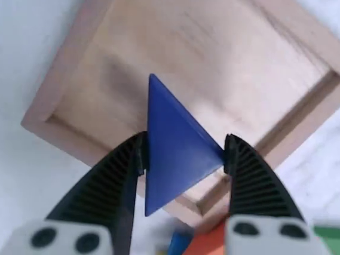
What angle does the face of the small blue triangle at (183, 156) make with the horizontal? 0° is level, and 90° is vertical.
10 degrees.
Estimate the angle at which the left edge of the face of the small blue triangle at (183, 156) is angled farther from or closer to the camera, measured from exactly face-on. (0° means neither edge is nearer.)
Farther by 3 degrees.
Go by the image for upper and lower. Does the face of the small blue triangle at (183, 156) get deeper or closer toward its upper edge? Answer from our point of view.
Closer.
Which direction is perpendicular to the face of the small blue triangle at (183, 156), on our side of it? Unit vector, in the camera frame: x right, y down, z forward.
x=-0.09, y=0.32, z=-0.94
